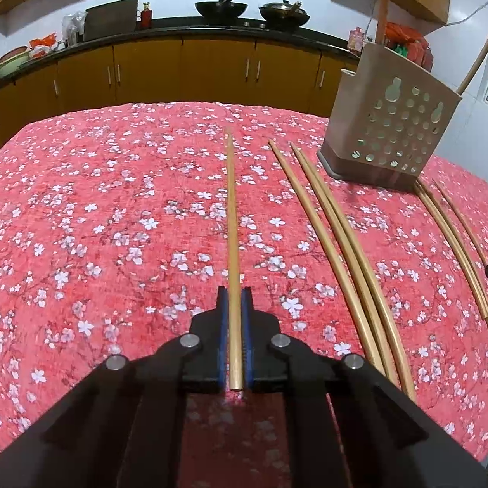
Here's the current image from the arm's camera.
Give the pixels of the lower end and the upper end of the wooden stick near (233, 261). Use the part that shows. (237, 390) and (229, 131)
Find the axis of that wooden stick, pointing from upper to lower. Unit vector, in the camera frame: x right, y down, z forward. x=0.05, y=0.73, z=-0.68
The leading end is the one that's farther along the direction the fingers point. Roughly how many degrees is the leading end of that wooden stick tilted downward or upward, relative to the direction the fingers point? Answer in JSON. {"direction": "up", "degrees": 30}
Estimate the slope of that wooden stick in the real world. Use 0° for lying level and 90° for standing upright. 5°
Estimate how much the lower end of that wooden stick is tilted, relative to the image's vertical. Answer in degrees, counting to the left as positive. -2
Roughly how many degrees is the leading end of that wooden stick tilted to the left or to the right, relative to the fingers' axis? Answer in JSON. {"direction": "left", "degrees": 1}
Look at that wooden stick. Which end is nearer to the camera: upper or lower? lower
